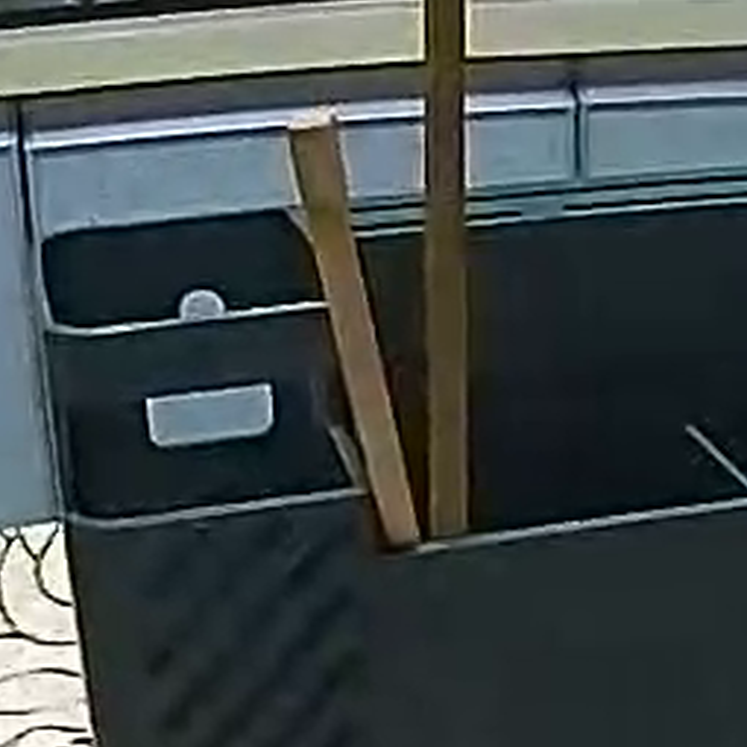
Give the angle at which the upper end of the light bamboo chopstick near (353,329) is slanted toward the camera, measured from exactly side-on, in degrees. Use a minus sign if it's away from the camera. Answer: 38
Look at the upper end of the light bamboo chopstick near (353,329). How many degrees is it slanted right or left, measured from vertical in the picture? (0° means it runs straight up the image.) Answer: 13° left.
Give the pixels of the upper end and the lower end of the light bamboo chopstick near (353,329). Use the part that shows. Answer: (305,113) and (402,546)
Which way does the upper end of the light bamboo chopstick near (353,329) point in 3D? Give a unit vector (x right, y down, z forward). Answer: x=-0.17, y=-0.76, z=-0.63
